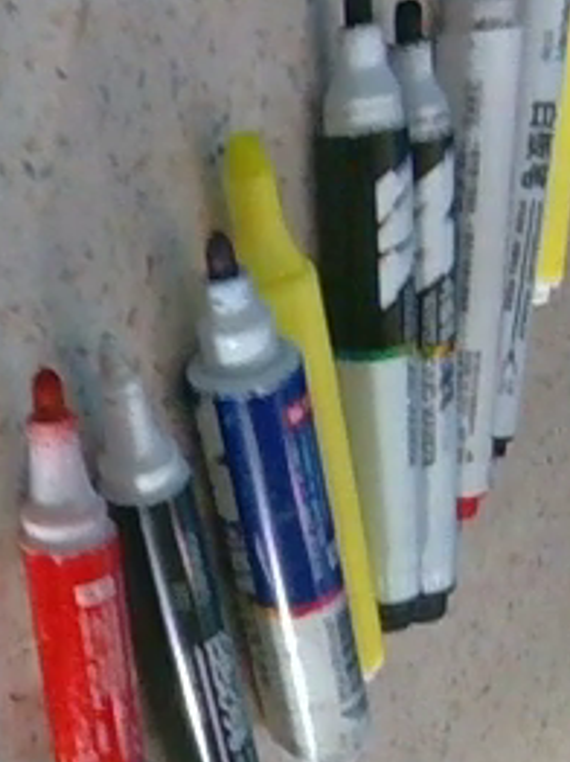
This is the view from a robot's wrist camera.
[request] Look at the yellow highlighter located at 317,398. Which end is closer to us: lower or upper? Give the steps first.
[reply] Ends: lower 391,675; upper 244,128
Axis, upper to lower (right, down, forward): x=0.23, y=0.83, z=0.51
Result: upper
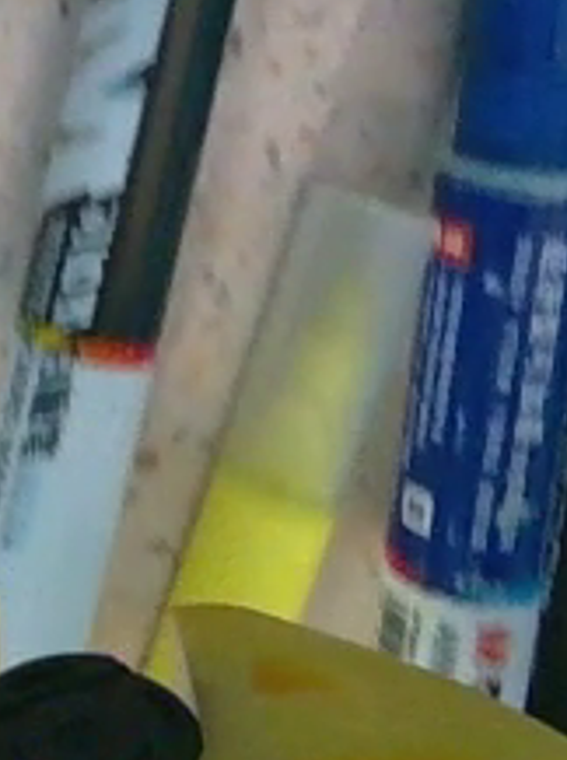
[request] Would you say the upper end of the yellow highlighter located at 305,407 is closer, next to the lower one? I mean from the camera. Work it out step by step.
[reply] Ends: upper 384,193; lower 222,628
Axis, lower to upper (right, down, forward): x=0.35, y=-0.91, z=-0.22
Result: yep
